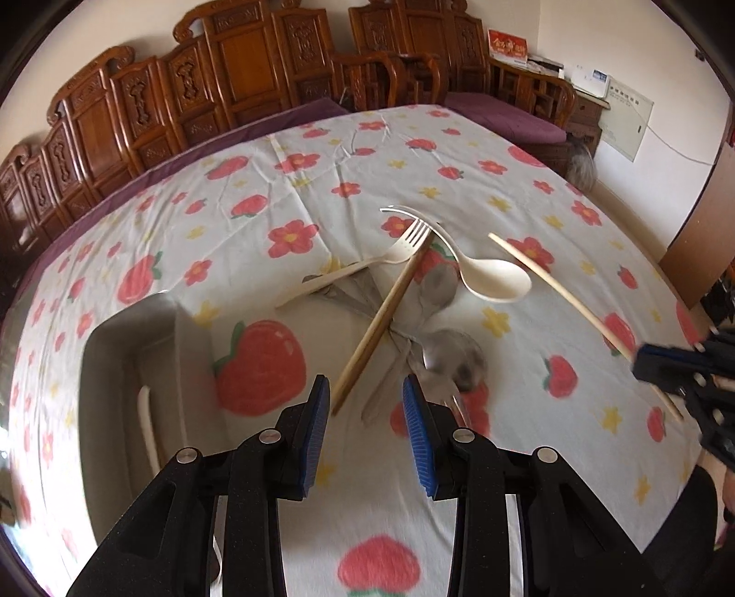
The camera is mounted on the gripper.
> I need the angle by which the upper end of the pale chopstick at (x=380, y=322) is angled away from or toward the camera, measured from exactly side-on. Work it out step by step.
Ends: upper (x=431, y=231); lower (x=328, y=412)
Axis, lower to upper (right, down, forward): x=0.47, y=-0.75, z=0.46
Result: 29 degrees away
